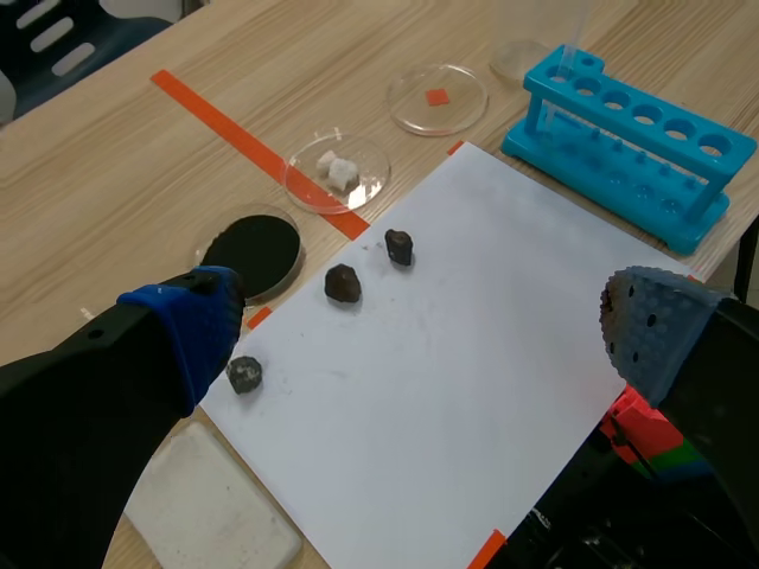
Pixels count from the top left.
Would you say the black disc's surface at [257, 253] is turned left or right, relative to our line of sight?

Left.

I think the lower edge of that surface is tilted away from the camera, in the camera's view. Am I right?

No.

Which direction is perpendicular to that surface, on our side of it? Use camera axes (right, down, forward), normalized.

x=-0.14, y=-0.50, z=-0.85

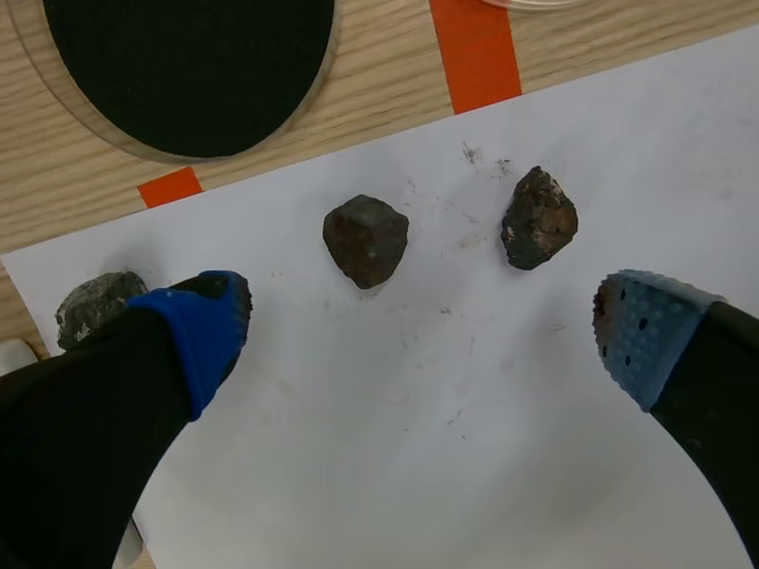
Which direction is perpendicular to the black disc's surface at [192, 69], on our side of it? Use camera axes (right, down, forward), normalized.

x=-0.09, y=0.27, z=-0.96

